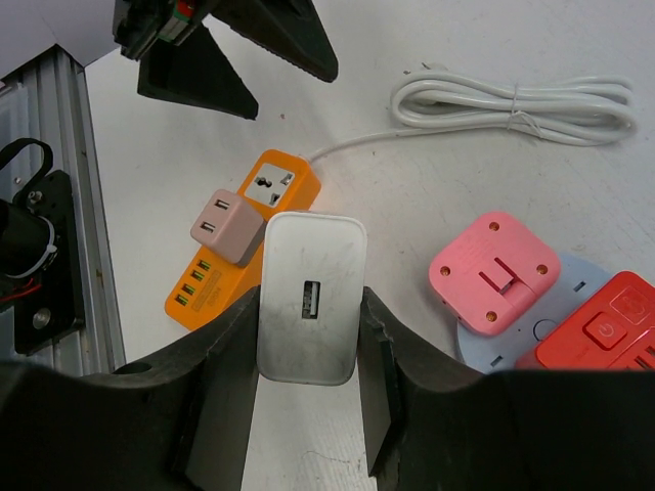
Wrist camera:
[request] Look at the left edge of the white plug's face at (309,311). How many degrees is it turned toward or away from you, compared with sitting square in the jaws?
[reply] 2° toward.
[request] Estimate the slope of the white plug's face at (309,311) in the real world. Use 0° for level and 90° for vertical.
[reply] 31°.
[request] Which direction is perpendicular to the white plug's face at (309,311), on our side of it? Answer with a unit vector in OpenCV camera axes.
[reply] [0.03, 0.03, -1.00]
